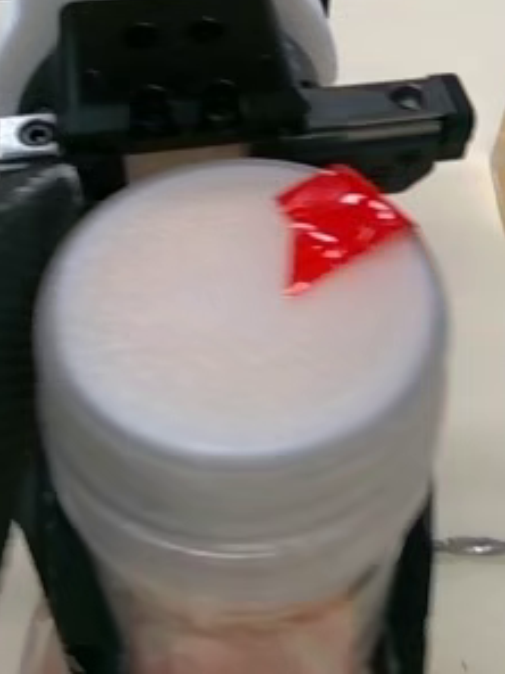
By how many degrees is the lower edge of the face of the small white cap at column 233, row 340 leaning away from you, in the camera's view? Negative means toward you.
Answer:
-35
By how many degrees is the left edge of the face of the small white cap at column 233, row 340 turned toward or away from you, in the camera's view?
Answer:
0°
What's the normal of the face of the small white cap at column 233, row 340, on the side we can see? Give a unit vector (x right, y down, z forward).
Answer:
x=0.01, y=-0.58, z=-0.81
